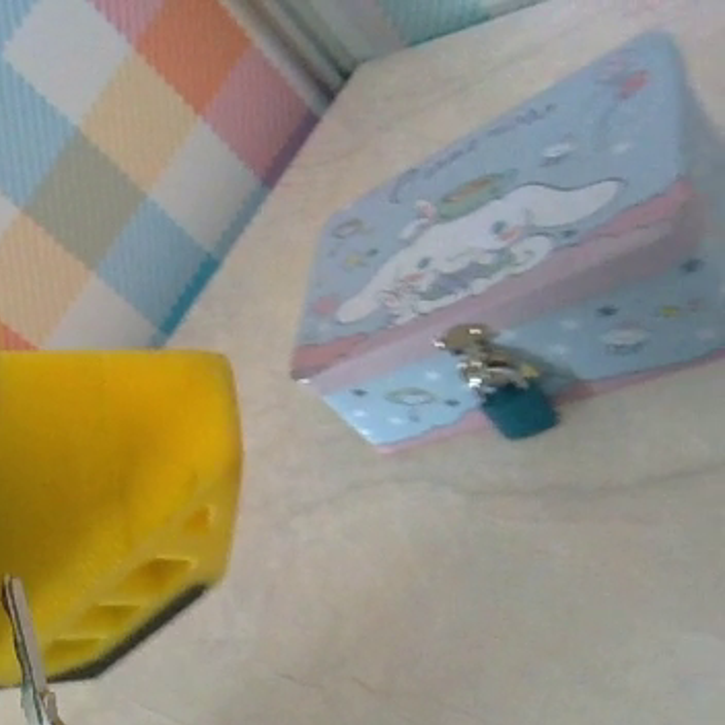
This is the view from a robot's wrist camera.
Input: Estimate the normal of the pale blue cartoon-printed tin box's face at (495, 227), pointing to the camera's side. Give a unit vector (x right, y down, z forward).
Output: x=-0.57, y=-0.57, z=-0.59
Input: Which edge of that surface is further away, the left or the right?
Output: The left edge.
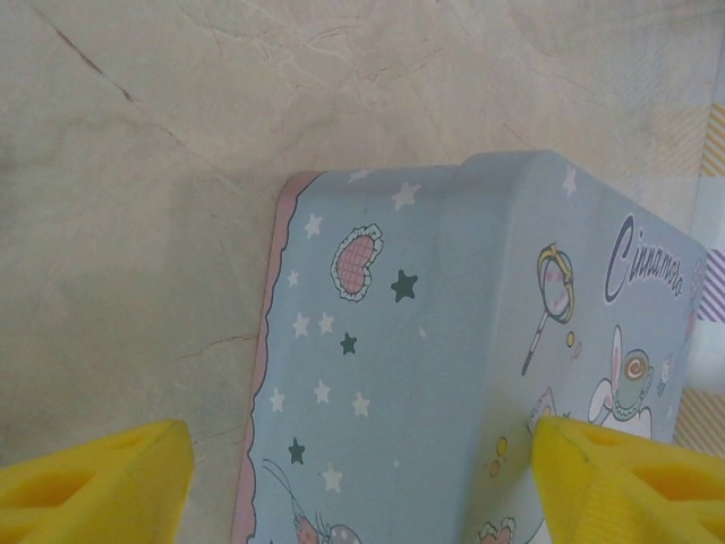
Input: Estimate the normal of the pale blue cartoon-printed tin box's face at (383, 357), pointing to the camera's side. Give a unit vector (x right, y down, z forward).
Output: x=-0.71, y=-0.07, z=-0.70
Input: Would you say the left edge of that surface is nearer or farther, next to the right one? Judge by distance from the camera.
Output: Farther.
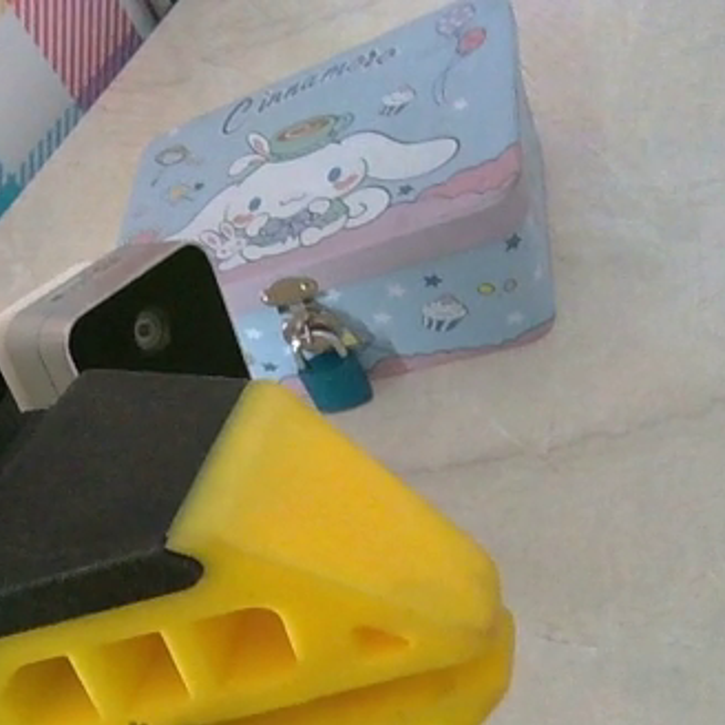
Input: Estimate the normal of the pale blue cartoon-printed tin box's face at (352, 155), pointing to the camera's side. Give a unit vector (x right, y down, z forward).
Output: x=-0.35, y=-0.61, z=-0.71
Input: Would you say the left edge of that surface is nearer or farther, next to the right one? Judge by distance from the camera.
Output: Farther.
